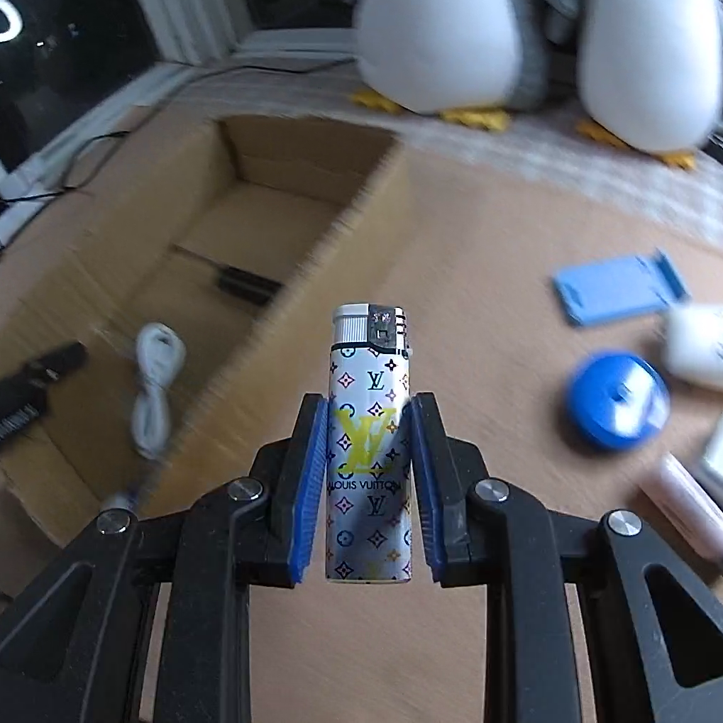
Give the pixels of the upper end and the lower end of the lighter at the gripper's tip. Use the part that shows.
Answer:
<374, 304> and <367, 582>
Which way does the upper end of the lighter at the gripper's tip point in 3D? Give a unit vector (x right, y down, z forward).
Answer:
[0.03, -0.98, 0.19]
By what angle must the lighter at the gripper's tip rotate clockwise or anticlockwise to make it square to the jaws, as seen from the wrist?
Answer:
turn it 2 degrees anticlockwise
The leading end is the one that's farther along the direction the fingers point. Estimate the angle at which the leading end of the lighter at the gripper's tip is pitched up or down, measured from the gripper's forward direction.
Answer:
55 degrees up
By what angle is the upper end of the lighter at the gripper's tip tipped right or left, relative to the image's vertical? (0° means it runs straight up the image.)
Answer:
1 degree right
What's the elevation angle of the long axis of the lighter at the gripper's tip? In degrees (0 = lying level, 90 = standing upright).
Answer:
18 degrees
